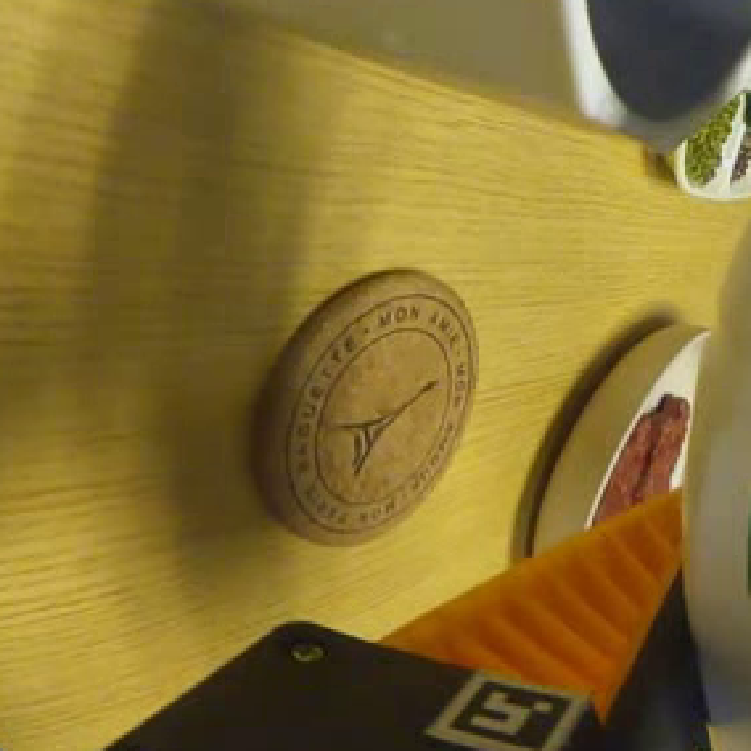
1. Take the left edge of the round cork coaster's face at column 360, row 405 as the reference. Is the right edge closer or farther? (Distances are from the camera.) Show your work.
Normal (right, down, forward): (0.75, 0.35, -0.56)
Result: farther
